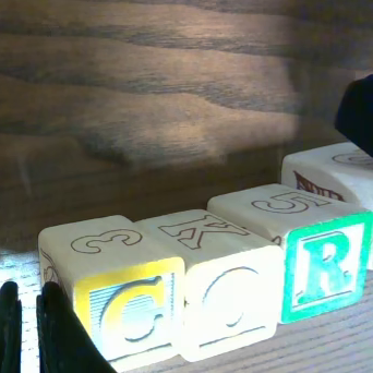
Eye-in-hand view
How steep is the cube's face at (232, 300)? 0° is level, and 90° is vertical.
2 degrees.
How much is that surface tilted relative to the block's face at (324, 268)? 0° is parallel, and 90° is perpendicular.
1 degree.
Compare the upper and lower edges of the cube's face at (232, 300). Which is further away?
Lower.
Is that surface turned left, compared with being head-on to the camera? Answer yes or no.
No.
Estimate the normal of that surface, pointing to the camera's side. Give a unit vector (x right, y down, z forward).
x=0.59, y=0.23, z=-0.77
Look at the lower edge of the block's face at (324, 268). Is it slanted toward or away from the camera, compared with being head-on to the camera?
Away.
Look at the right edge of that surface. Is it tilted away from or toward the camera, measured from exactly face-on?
Away.
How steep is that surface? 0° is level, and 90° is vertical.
2 degrees.
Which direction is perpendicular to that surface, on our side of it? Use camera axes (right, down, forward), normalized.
x=0.59, y=0.22, z=-0.78
